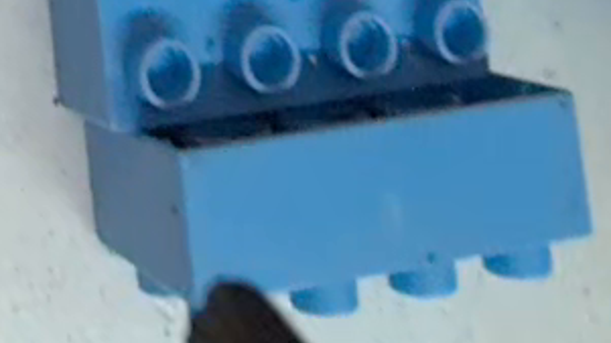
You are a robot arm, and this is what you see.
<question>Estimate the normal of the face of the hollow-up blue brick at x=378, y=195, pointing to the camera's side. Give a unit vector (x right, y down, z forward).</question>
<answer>x=0.52, y=0.19, z=-0.83</answer>
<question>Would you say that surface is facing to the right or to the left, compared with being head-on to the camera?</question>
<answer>to the right</answer>
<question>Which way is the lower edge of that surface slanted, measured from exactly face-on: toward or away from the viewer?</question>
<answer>away from the viewer</answer>
